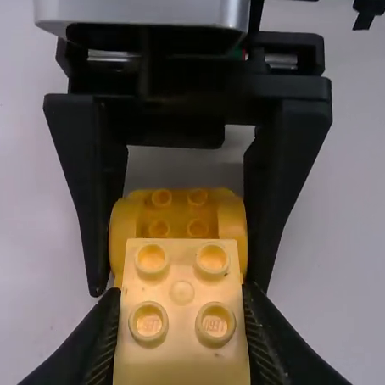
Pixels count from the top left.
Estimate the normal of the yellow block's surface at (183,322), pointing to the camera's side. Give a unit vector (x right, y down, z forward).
[0.03, -0.54, -0.84]
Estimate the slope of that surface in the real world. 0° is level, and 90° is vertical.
3°
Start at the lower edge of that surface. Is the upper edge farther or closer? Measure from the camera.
Farther
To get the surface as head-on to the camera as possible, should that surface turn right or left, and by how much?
Turn it 1° left
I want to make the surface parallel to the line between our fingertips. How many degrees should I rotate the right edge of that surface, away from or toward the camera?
0°
